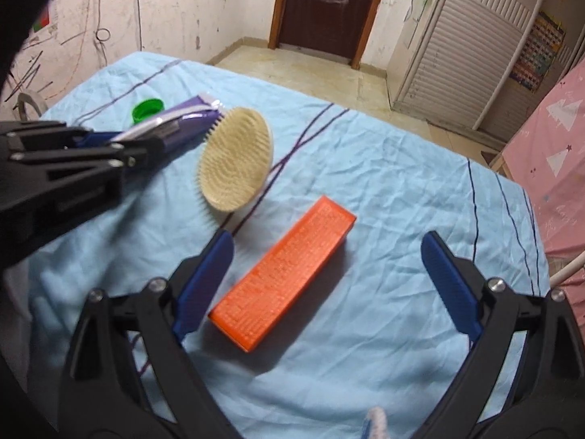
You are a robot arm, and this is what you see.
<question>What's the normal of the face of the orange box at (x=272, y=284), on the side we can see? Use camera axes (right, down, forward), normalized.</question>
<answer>(0.14, -0.52, -0.84)</answer>
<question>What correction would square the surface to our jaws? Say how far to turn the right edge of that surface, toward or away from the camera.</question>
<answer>Turn it 14 degrees toward the camera.</answer>
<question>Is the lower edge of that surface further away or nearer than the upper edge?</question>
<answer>Nearer.</answer>
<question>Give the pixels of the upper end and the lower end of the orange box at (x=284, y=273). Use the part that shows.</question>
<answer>(x=340, y=204) and (x=227, y=338)</answer>
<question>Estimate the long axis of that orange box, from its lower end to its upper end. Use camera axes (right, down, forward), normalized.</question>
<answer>(0.59, -0.64, 0.49)</answer>
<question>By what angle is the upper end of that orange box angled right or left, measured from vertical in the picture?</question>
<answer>40 degrees right.</answer>
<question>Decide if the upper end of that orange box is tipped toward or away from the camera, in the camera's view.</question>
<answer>Away.</answer>
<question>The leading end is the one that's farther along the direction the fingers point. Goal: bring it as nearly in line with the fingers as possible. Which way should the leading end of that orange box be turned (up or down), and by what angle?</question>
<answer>Turn it 22 degrees down.</answer>
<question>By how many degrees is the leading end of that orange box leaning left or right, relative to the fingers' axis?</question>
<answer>33 degrees right.</answer>
